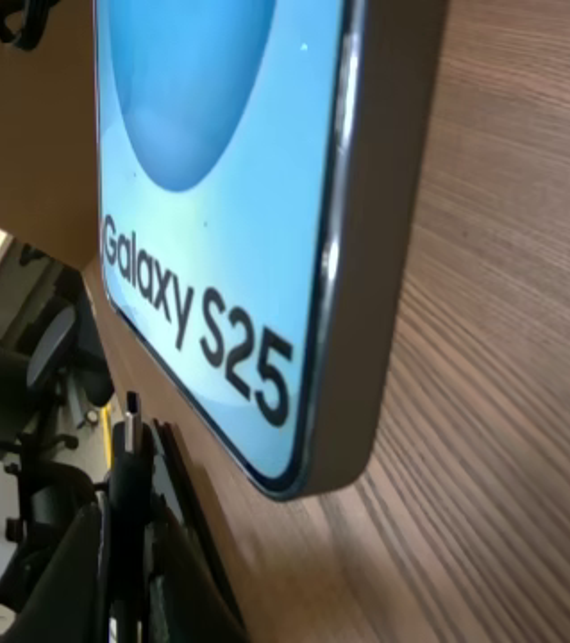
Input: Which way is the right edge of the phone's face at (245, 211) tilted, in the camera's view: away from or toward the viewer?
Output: toward
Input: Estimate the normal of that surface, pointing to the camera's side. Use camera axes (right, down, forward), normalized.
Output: x=-0.86, y=0.10, z=-0.50
